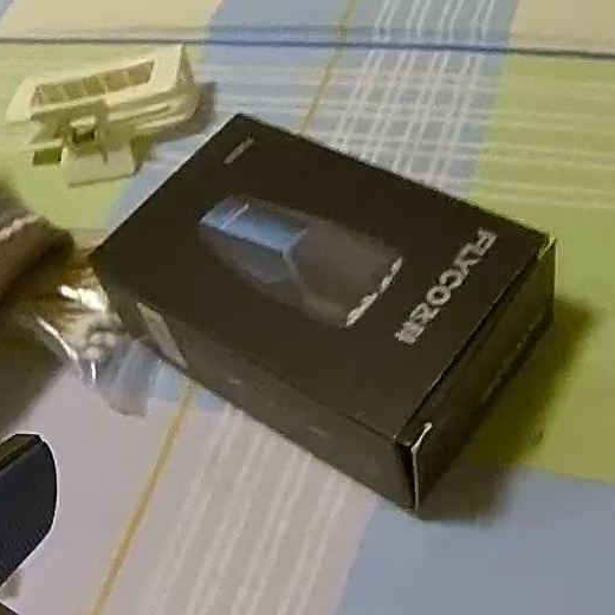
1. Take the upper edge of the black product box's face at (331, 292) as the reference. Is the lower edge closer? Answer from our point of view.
yes
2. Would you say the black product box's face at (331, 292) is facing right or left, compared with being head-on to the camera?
left
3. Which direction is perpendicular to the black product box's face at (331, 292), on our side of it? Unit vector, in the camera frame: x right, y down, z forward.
[-0.25, -0.57, -0.79]
